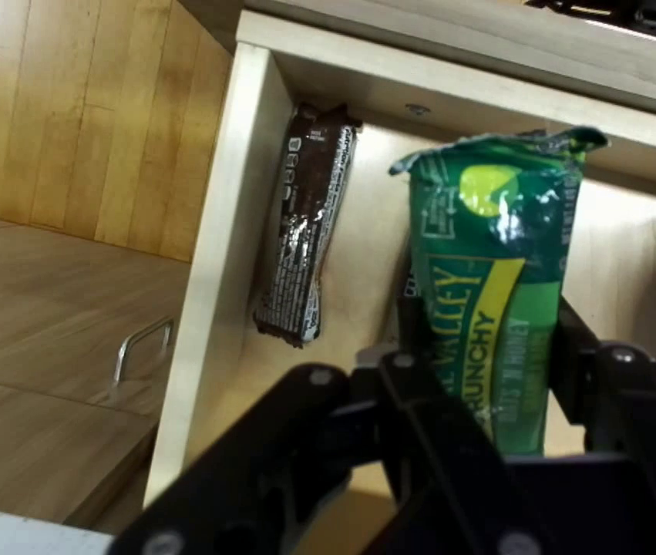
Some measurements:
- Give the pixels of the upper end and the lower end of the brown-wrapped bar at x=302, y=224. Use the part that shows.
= x=324, y=100 and x=280, y=345
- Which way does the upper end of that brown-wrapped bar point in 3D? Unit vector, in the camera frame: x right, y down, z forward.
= [0.18, -0.98, -0.05]
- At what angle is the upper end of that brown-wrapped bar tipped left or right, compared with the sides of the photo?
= Right by 10°
